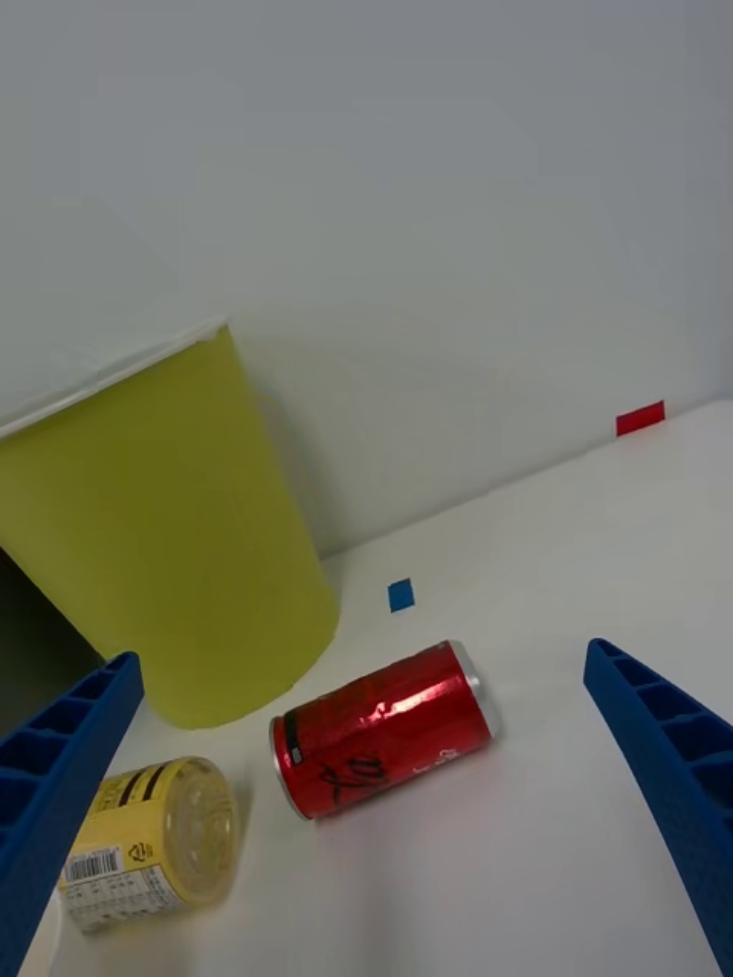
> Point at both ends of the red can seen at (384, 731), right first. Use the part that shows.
(483, 683) and (280, 780)
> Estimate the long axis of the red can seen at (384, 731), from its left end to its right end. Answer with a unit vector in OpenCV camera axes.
(0.91, -0.42, 0.03)
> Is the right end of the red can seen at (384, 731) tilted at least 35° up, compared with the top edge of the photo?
No
